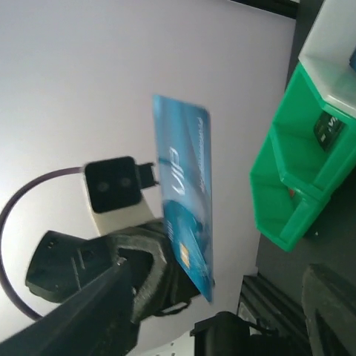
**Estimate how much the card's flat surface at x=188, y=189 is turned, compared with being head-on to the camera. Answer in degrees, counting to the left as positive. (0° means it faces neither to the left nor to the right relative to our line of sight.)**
65

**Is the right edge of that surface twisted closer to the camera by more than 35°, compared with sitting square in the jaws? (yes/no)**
yes

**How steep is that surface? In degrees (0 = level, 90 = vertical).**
31°

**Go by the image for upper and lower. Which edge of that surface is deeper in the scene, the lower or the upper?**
lower

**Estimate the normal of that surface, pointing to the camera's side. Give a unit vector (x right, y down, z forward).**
[-0.90, 0.21, -0.39]

